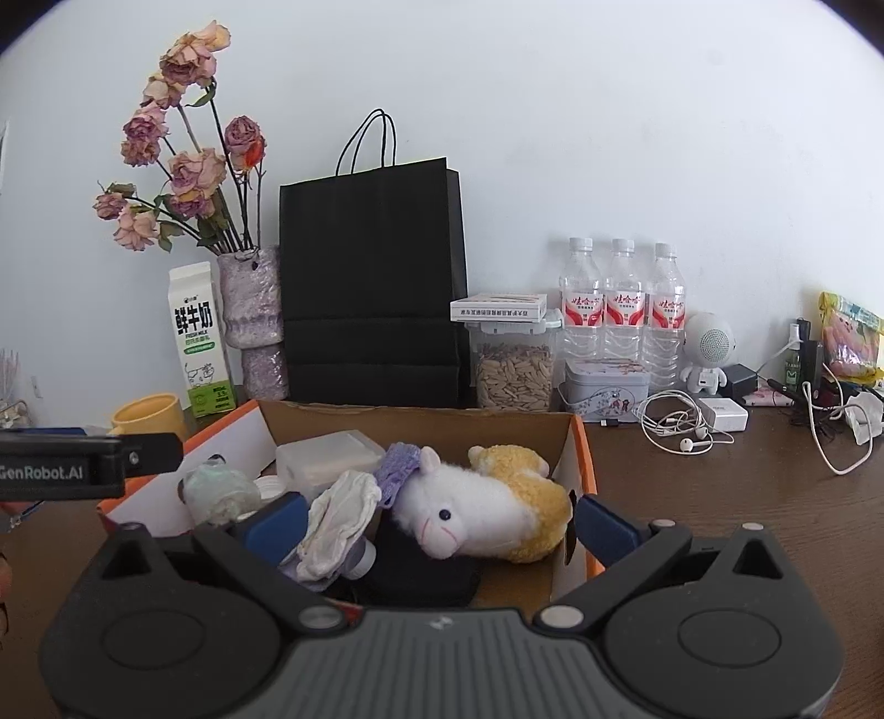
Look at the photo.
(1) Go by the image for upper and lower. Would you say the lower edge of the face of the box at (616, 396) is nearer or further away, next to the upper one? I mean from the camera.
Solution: further away
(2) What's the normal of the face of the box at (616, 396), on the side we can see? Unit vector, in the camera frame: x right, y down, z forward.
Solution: x=-0.07, y=0.10, z=-0.99
